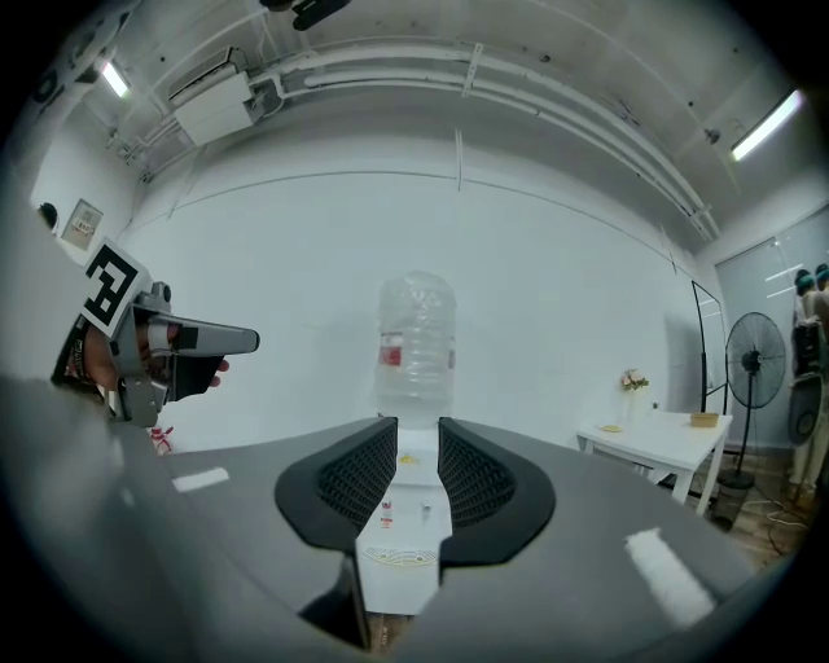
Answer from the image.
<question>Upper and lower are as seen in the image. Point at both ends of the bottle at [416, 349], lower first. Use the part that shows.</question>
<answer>[413, 429] and [419, 272]</answer>
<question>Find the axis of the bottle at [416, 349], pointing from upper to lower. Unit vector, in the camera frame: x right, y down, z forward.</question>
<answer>[-0.04, 1.00, -0.08]</answer>
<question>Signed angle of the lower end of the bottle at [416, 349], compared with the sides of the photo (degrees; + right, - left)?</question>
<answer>-2</answer>
